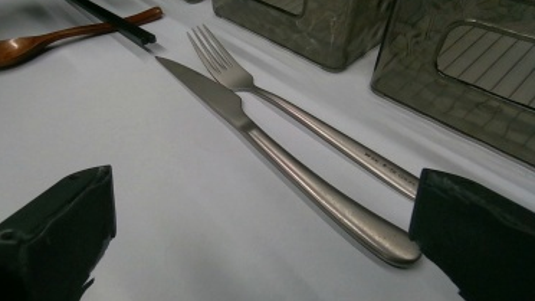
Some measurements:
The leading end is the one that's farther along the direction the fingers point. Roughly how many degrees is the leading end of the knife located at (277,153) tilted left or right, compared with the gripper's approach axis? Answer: 39 degrees left
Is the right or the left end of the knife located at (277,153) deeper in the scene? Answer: left
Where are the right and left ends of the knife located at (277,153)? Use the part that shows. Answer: (407,269) and (161,51)
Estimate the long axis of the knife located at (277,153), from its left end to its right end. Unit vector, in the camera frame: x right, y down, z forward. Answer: x=0.64, y=0.58, z=-0.50
